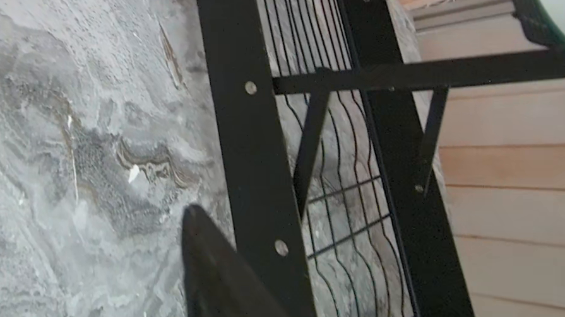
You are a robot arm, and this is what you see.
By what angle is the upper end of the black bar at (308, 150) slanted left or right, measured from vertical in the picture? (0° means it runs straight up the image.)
Right by 11 degrees
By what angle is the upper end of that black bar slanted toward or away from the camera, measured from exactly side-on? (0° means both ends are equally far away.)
Toward the camera by 13 degrees
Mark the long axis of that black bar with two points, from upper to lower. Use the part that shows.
(320, 89) and (295, 215)
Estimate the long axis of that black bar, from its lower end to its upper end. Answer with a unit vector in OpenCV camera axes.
(0.25, -0.93, -0.25)
